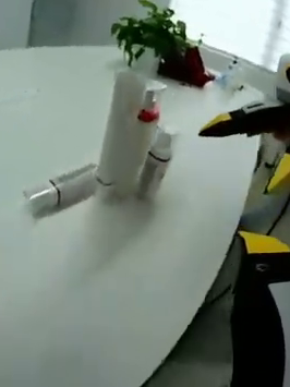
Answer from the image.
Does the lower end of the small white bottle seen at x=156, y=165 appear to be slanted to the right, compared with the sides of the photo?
no

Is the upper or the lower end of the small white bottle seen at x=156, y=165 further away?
lower

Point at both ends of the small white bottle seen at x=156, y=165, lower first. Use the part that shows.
x=142, y=198 and x=169, y=131

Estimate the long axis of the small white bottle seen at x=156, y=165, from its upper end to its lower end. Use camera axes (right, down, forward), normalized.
x=-0.30, y=0.72, z=0.63

